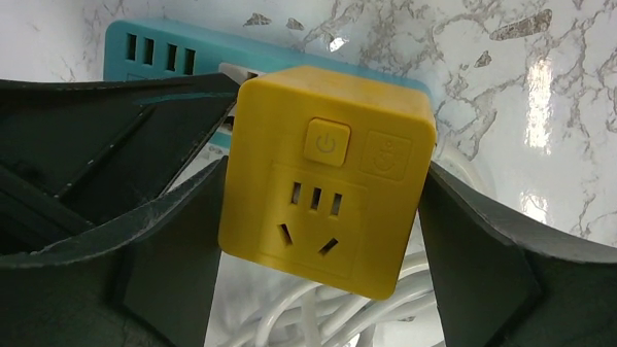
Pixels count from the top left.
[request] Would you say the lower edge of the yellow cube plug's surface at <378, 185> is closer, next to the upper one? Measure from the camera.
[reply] no
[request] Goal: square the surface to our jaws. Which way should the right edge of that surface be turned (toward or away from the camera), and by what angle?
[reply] turn it 10 degrees away from the camera
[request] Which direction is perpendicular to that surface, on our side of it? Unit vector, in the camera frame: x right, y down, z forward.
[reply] [-0.22, 0.29, -0.93]
